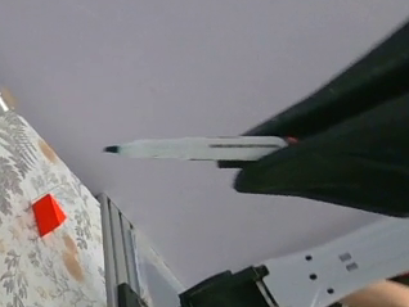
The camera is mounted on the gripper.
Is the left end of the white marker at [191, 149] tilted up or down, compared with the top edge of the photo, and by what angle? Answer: 0 deg.
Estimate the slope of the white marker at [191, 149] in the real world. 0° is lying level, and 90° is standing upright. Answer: 41 deg.
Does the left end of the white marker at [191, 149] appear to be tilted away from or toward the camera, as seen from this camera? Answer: Toward the camera.
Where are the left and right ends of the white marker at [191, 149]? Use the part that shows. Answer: [104, 150] and [289, 148]
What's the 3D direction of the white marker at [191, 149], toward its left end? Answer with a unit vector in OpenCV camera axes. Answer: x=-0.87, y=-0.03, z=-0.49
